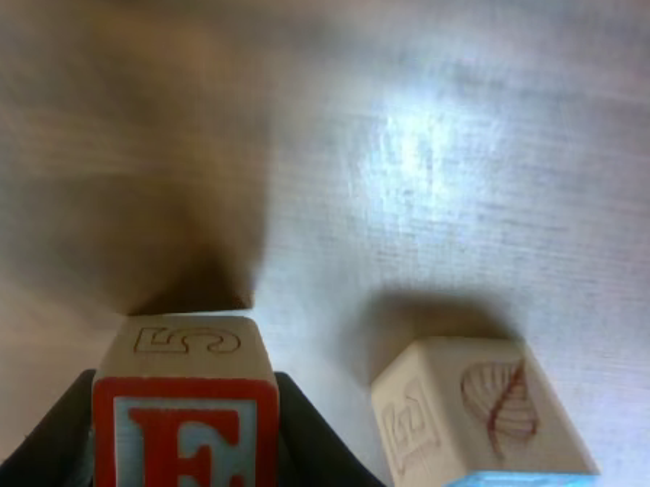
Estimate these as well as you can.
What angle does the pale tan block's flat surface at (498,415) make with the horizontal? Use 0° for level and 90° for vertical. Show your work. Normal (right, down, forward): x=0.30, y=-0.65, z=-0.70
Up: x=0.20, y=0.75, z=-0.63
Result: 89 degrees.
